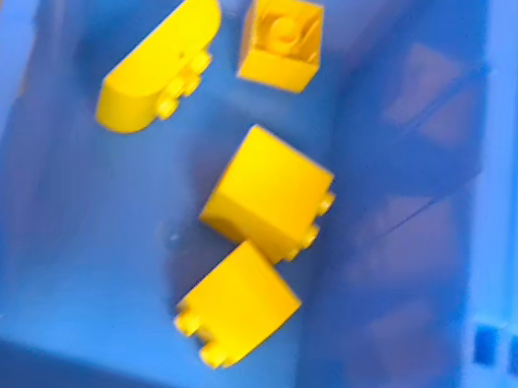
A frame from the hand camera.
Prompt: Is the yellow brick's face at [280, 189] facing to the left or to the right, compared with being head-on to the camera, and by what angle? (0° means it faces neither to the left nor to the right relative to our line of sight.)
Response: Right by 20 degrees.

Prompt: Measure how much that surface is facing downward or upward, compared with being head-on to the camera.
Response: Up by 20 degrees.

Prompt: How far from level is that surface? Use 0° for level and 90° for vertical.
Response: 4 degrees.

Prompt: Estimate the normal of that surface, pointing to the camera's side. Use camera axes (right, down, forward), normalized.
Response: (0.30, -0.32, -0.90)

